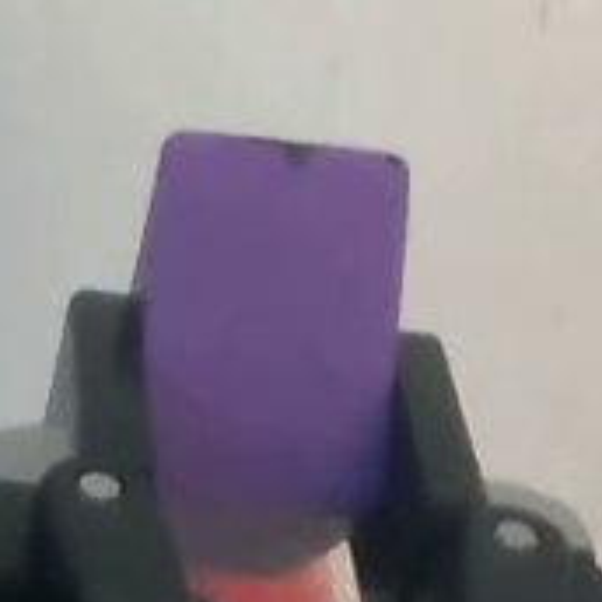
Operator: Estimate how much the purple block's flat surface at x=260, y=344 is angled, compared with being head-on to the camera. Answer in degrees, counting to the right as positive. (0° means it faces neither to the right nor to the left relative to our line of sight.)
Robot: 7
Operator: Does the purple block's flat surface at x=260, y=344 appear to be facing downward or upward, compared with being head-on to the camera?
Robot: Up.
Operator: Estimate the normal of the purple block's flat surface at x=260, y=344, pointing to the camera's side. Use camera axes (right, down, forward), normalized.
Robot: [0.14, -0.30, -0.94]
